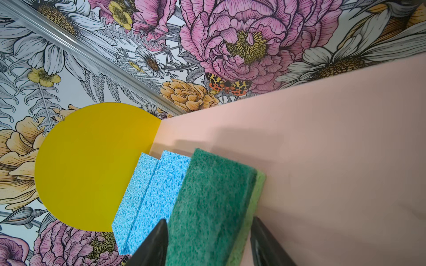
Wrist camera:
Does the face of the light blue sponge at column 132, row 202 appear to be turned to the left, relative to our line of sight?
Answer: Yes
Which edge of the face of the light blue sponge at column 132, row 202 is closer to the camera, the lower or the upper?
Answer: The lower edge
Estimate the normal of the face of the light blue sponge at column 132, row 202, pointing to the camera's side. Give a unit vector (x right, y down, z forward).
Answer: x=-0.68, y=-0.40, z=-0.62
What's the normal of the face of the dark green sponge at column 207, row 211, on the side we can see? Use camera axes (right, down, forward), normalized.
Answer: x=-0.66, y=-0.40, z=-0.63
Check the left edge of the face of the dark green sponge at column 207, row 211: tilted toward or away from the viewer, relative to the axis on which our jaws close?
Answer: Away from the viewer
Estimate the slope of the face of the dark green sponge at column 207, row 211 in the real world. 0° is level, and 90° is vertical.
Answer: 1 degree
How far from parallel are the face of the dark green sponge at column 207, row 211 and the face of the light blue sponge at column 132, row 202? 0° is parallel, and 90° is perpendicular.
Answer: 1 degree
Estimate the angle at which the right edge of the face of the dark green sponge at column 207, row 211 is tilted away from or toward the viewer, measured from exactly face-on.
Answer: 43 degrees toward the viewer
